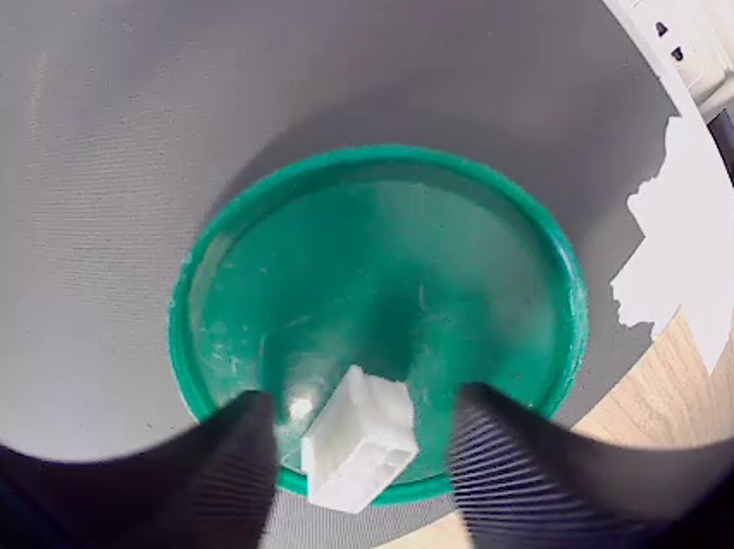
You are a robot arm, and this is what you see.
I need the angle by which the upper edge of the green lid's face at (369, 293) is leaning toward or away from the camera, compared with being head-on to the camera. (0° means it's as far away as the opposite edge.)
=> toward by 18°
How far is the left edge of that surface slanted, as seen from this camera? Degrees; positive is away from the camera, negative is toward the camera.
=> -2
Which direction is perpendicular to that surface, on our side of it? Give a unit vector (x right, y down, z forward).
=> (0.02, 0.27, -0.96)
